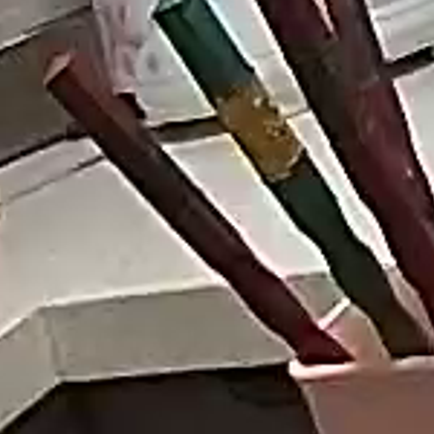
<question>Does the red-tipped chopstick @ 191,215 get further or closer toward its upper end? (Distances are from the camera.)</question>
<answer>closer</answer>
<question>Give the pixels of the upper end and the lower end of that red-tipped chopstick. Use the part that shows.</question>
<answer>54,61 and 334,369</answer>
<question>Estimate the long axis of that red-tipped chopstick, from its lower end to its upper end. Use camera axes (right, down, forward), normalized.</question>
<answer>[-0.67, -0.69, -0.27]</answer>
